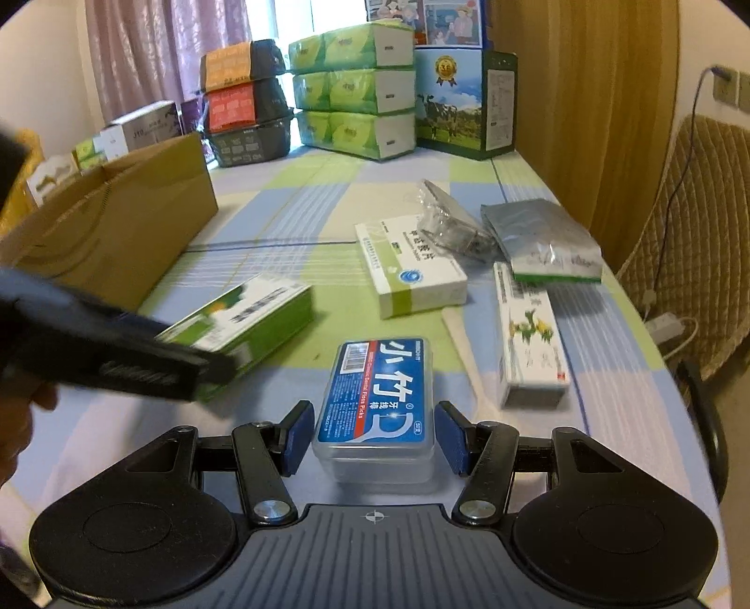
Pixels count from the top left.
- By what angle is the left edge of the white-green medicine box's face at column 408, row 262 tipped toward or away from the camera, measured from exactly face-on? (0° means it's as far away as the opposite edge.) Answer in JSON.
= {"direction": "away", "degrees": 1}
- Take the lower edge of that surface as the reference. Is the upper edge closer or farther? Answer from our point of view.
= Farther.
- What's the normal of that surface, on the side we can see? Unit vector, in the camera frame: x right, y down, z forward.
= [-0.07, -0.76, -0.64]
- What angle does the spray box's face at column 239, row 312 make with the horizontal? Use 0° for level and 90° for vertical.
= 9 deg.
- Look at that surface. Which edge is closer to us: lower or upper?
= The lower edge.
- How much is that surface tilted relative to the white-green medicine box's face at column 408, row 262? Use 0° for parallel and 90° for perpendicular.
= 9 deg.
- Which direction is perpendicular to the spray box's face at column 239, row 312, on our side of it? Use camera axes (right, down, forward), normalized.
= [0.00, -0.84, -0.54]
